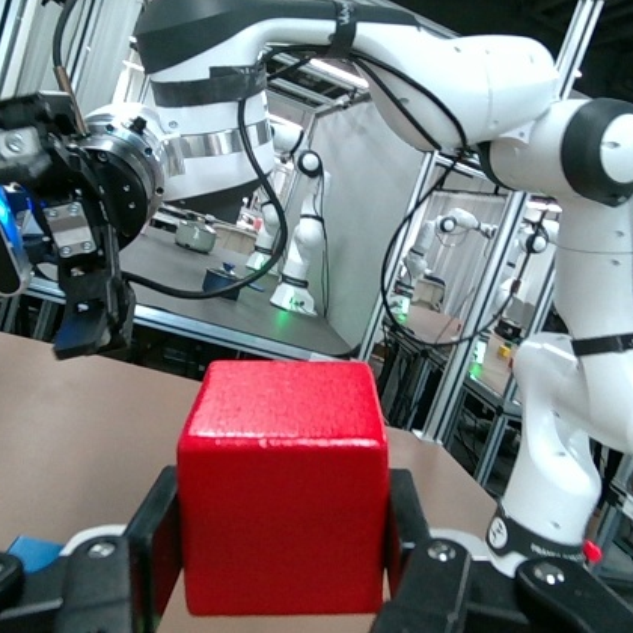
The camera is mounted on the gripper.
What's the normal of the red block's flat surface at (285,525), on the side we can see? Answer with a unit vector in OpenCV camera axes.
[-0.01, 0.28, -0.96]
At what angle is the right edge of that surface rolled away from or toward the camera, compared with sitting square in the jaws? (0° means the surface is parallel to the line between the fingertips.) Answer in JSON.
{"direction": "none", "degrees": 0}
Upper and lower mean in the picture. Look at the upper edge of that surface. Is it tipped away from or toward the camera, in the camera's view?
toward
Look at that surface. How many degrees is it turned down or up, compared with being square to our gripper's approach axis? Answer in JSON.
{"direction": "down", "degrees": 7}
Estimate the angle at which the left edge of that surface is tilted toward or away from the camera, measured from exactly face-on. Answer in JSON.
{"direction": "away", "degrees": 4}
